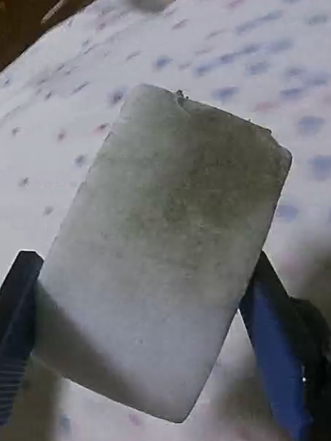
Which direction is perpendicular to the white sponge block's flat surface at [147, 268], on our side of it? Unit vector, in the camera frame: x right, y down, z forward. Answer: [-0.06, -0.15, -0.99]
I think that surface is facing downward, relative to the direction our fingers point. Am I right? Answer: No
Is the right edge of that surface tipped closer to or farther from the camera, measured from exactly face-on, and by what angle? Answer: Closer to the camera by 6 degrees
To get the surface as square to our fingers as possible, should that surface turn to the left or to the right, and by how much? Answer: Turn it to the right by 8 degrees
